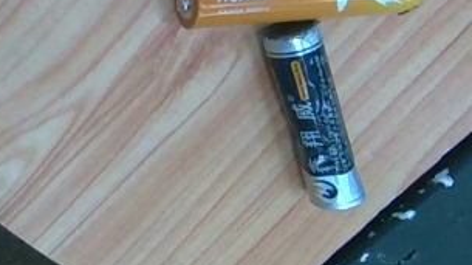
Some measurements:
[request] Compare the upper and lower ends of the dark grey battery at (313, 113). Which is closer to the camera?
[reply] Upper.
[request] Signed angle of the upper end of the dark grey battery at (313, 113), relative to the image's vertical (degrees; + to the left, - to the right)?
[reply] 17
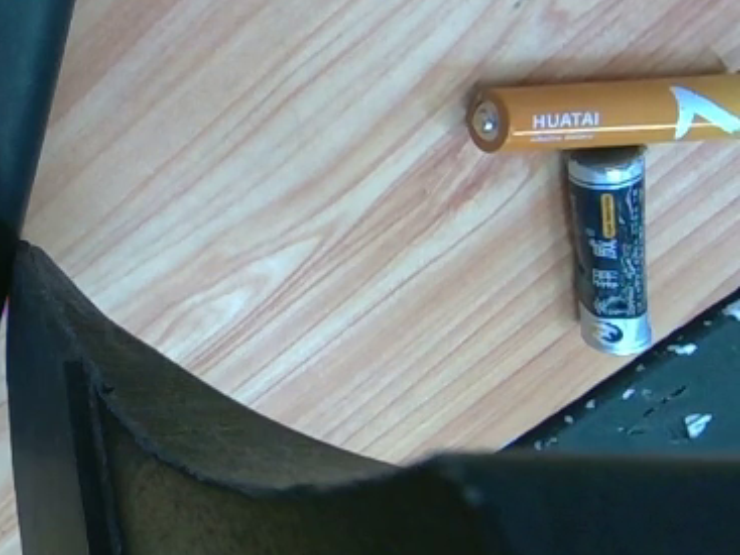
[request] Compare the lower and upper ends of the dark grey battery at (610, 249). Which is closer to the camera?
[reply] Upper.
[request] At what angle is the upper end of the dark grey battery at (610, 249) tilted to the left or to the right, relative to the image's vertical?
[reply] Left by 4°.
